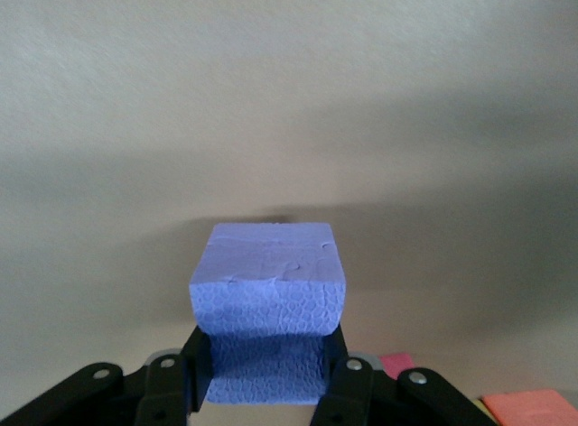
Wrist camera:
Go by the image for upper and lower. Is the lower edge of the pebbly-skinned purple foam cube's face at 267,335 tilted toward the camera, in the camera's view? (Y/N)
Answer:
N
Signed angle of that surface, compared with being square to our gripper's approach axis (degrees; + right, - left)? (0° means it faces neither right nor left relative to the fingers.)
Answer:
1
